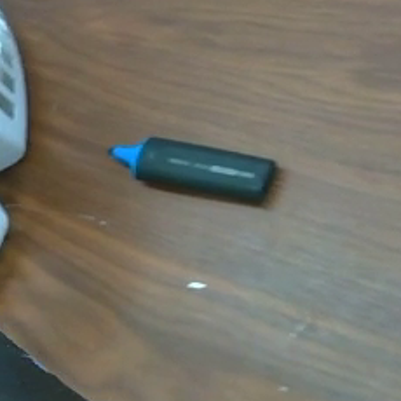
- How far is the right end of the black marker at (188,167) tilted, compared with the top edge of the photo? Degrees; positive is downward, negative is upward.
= 12
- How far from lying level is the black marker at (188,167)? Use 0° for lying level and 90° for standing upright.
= 4 degrees
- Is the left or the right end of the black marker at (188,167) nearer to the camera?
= the right end
